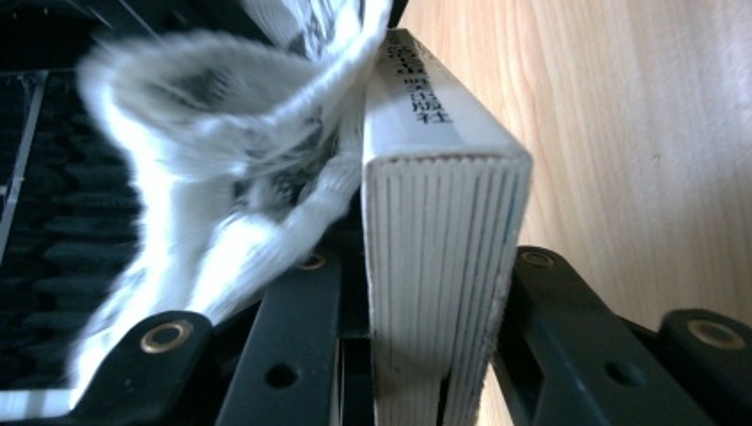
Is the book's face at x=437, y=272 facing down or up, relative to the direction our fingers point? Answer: down
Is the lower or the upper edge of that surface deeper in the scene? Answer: the lower edge
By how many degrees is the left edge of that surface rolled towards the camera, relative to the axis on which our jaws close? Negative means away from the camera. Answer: -1
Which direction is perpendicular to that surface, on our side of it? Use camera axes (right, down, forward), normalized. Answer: [-0.01, 0.48, -0.88]
